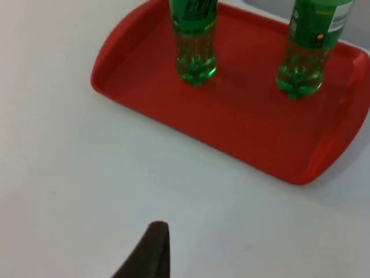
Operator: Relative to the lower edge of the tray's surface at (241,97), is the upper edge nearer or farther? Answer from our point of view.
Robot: Farther.
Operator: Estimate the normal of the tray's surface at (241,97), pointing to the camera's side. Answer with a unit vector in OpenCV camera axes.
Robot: [-0.05, -0.56, -0.83]
